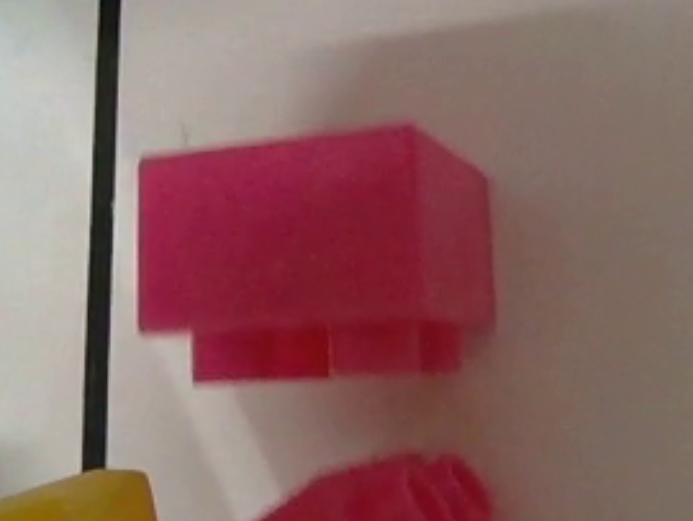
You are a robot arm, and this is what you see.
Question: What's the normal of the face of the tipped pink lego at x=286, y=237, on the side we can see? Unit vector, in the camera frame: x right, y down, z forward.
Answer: [-0.37, -0.08, -0.93]

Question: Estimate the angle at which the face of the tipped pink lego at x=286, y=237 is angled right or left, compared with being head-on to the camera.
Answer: 25 degrees left

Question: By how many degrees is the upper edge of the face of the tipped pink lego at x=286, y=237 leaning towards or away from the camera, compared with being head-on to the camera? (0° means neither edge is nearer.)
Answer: 7 degrees away

